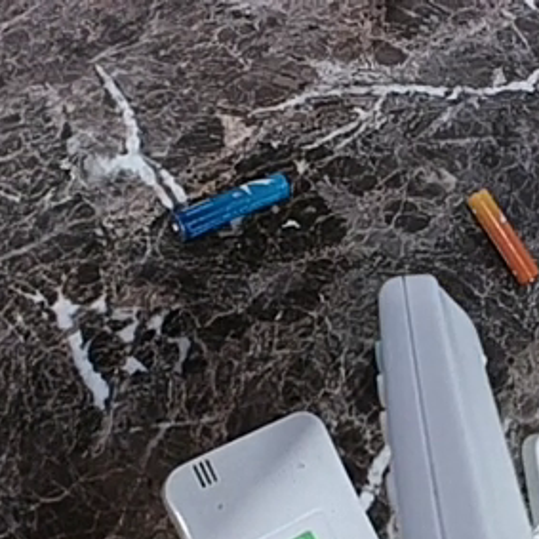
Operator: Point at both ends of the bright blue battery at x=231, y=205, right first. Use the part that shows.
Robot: x=288, y=182 and x=175, y=231
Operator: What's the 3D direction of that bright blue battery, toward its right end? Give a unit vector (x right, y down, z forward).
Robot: [0.84, -0.40, 0.37]
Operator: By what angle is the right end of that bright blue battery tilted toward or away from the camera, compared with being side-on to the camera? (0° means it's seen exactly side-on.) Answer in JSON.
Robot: {"direction": "away", "degrees": 21}
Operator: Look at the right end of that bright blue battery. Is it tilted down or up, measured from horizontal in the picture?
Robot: up
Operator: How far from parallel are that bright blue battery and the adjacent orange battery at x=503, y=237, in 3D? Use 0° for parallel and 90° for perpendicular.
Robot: 86 degrees
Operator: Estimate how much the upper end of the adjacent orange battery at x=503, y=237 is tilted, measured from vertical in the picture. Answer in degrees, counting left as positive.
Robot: 33
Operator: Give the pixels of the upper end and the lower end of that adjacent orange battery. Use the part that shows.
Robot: x=474, y=192 and x=532, y=281
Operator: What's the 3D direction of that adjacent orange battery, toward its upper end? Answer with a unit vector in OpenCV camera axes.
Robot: [-0.55, -0.81, 0.19]
